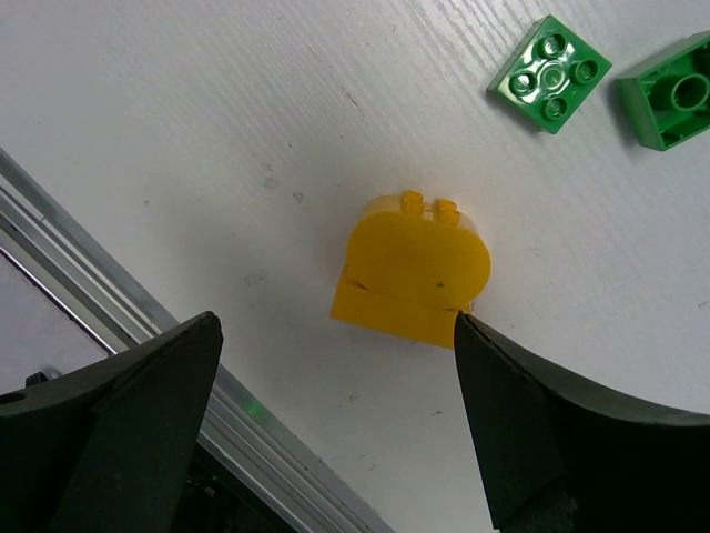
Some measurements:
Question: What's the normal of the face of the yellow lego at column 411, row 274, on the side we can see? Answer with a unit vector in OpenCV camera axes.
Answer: (-0.10, 0.36, -0.93)

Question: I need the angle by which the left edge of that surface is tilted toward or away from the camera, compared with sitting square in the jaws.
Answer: Away by 6°.

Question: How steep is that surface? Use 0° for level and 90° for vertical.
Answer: 1°.

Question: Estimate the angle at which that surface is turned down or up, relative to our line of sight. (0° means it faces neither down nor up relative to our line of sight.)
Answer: Down by 22°.

